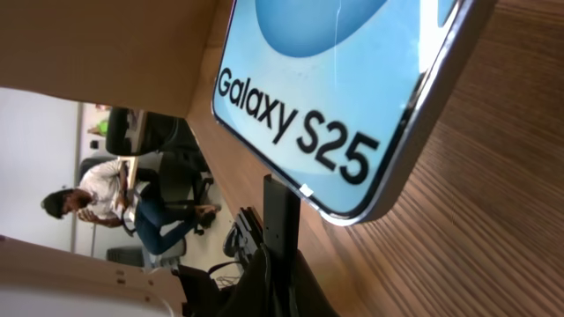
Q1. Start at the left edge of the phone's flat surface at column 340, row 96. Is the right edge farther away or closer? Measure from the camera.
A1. Closer

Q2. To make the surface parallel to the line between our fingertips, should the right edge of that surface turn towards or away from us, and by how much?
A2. Turn it 48 deg away from us

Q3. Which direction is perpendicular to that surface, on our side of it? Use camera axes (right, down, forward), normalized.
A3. (-0.74, -0.05, -0.67)

